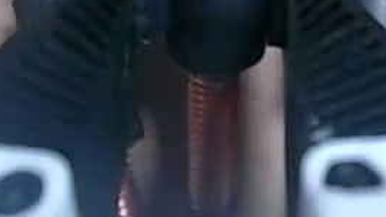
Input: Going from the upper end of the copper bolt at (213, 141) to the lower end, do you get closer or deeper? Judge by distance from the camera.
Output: Deeper.
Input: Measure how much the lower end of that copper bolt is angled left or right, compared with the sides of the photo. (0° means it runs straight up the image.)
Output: 0°.
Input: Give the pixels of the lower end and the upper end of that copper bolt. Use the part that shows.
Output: (213, 214) and (212, 74)
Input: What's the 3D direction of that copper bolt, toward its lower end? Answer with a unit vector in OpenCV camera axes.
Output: (0.01, 0.98, 0.18)
